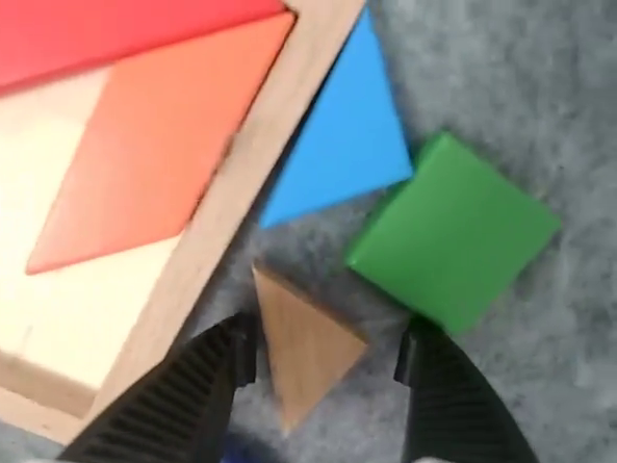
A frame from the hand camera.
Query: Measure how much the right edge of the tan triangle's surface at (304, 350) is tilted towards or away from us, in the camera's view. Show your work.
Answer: Normal (right, down, forward): x=0.02, y=0.23, z=-0.97
Result: 1° away from us.
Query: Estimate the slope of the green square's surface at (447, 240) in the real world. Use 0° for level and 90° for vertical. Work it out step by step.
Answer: Normal (right, down, forward): x=0.05, y=0.26, z=-0.96
Up: x=0.11, y=0.27, z=-0.96
Result: 3°.
